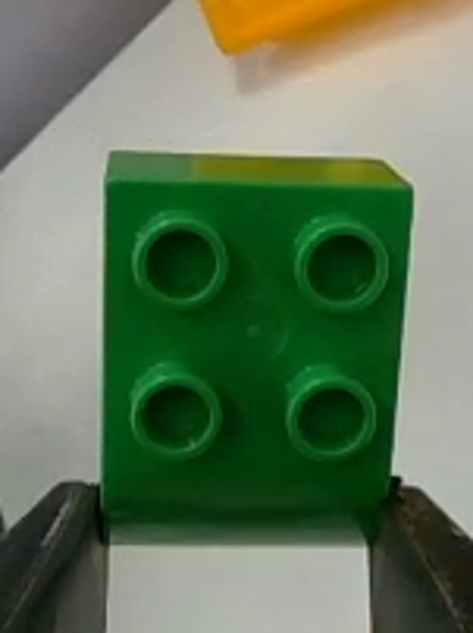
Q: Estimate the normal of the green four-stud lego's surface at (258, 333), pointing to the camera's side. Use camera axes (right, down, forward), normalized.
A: [0.04, 0.20, -0.98]
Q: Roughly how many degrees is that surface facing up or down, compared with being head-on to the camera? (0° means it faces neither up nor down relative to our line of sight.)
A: Down by 12 degrees.
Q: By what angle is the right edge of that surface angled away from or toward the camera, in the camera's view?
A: Away by 4 degrees.
